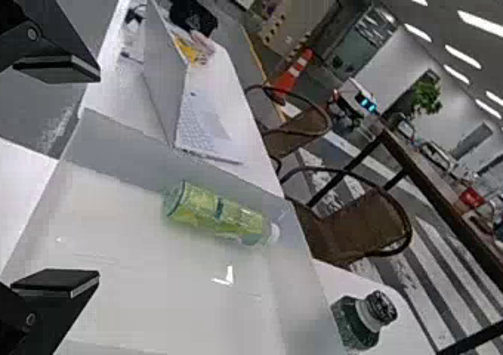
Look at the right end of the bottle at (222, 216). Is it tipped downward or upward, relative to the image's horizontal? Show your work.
Ends: right (277, 238); left (166, 195)
Result: Downward
